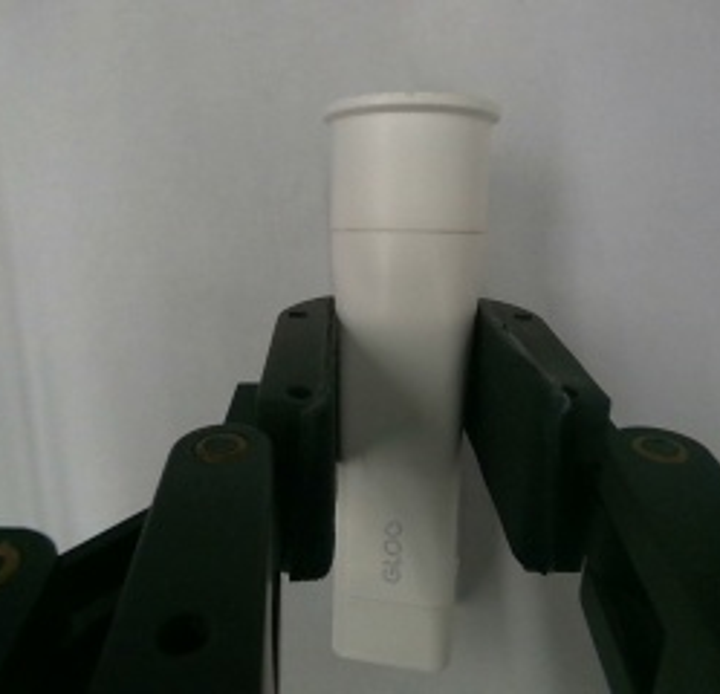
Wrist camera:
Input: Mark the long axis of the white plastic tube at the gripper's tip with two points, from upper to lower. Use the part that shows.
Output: column 411, row 93 and column 396, row 667
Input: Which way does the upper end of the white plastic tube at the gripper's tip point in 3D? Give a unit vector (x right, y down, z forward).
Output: x=0.01, y=-0.99, z=-0.15
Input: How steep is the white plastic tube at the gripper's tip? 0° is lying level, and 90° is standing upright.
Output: 10 degrees.
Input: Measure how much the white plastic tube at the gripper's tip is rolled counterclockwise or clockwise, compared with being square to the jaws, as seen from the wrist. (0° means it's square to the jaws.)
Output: 1 degree CW.
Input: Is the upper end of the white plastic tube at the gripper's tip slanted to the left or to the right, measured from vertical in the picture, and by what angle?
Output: 1 degree right.
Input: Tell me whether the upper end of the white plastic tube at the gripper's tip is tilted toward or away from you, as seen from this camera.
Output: Toward.
